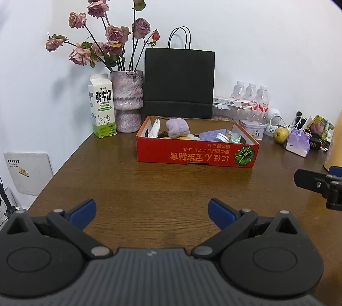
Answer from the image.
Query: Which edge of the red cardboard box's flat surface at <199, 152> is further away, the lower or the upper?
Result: lower
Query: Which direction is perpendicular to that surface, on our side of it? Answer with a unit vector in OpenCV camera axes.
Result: [-0.03, 0.47, -0.88]
